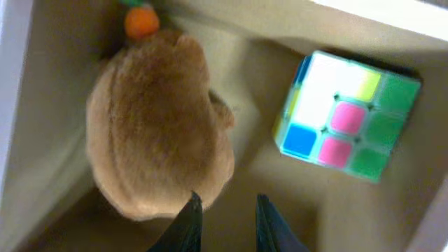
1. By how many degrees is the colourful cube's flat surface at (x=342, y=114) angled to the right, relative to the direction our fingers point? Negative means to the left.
-7
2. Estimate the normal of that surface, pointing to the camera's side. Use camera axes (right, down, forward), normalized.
(-0.11, 0.14, -0.98)
